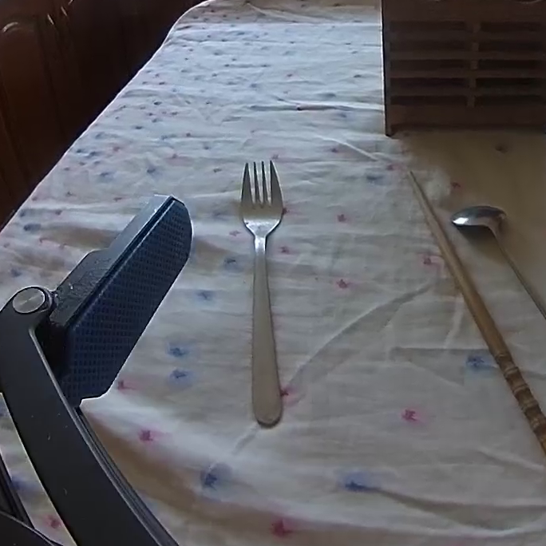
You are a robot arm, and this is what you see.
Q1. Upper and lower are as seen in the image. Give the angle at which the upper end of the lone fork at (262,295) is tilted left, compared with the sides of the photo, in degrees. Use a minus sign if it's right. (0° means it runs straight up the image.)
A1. 1

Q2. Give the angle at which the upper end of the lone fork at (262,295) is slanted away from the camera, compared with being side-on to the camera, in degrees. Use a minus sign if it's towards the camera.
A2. 44

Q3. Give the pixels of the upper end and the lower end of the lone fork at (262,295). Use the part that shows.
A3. (263,161) and (267,427)

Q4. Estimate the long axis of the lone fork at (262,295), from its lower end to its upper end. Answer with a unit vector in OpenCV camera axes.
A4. x=-0.01, y=-0.73, z=0.68

